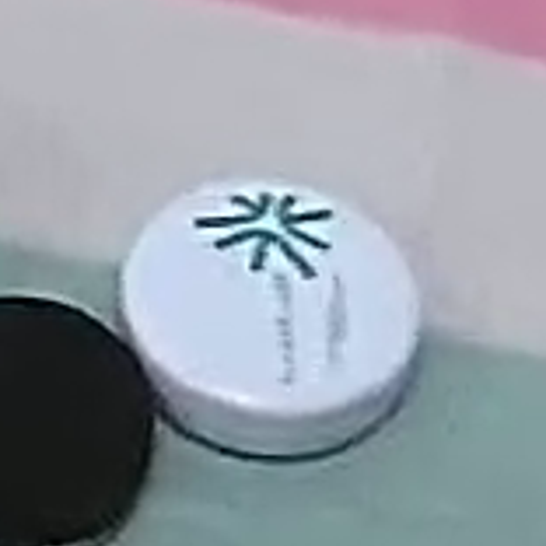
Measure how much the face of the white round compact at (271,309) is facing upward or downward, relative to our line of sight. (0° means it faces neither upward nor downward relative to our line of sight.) upward by 37 degrees
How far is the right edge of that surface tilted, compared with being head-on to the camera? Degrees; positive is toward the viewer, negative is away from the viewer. -7
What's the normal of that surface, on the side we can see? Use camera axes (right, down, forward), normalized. (0.10, -0.62, -0.78)
